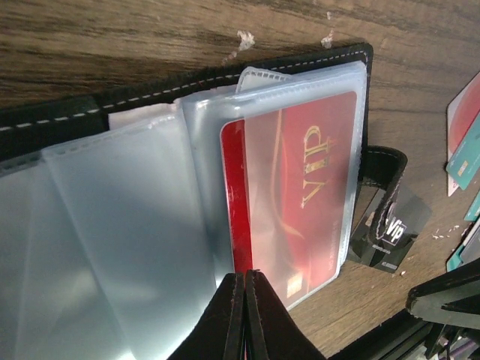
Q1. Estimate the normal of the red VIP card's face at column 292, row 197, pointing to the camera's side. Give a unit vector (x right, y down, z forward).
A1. x=0.57, y=0.35, z=-0.74

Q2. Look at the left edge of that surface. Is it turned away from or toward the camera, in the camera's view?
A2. Toward.

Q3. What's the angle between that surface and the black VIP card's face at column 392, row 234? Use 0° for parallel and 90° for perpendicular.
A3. 3 degrees.

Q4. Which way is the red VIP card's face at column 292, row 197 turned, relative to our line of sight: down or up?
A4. Down.

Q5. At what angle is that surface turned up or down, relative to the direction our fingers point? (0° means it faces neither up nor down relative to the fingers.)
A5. 1 degree down.

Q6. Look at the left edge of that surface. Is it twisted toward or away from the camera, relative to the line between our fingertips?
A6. Toward.

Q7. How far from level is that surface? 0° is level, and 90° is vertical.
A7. 3 degrees.

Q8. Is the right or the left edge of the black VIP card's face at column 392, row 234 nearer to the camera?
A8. Left.

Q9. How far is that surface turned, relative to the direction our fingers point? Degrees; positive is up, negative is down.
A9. -2

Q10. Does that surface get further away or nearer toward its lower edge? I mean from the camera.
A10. Further away.

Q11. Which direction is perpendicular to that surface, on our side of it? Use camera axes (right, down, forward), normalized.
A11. x=0.53, y=0.37, z=-0.77

